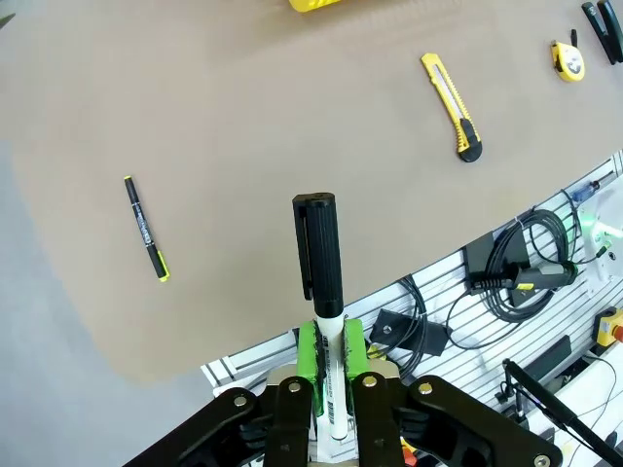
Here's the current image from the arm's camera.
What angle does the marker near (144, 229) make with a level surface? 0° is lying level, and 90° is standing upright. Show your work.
Ends: lower (165, 281); upper (126, 176)
Axis, upper to lower (right, down, forward): x=0.31, y=0.93, z=0.20
Up: x=0.09, y=0.18, z=-0.98
Result: 0 degrees.
